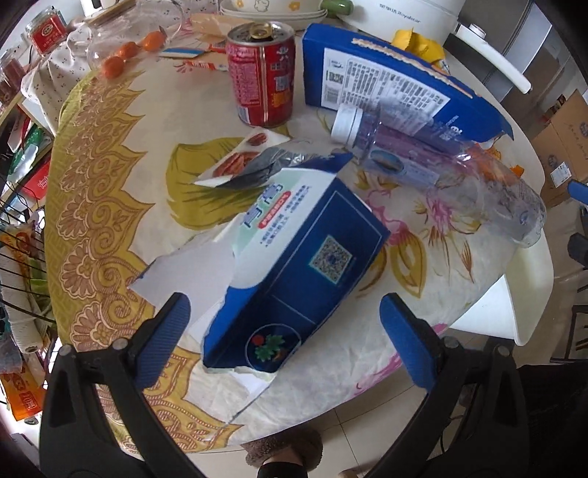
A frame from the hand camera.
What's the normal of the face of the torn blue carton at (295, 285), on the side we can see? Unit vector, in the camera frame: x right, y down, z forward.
(0.36, -0.09, -0.93)
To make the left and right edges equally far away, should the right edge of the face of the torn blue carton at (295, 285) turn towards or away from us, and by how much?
turn it towards us by 21 degrees
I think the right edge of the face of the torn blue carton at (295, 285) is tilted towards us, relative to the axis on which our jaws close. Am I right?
nope
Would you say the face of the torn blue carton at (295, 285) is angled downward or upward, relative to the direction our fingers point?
upward
